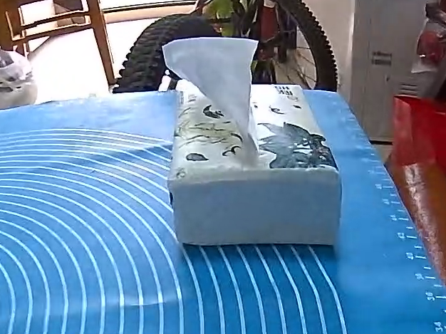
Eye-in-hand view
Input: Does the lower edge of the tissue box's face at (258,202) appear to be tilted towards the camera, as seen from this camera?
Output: no
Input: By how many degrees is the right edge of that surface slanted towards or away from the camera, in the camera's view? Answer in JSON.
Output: {"direction": "away", "degrees": 4}
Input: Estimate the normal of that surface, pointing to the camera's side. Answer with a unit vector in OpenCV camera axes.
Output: x=0.02, y=0.48, z=-0.87
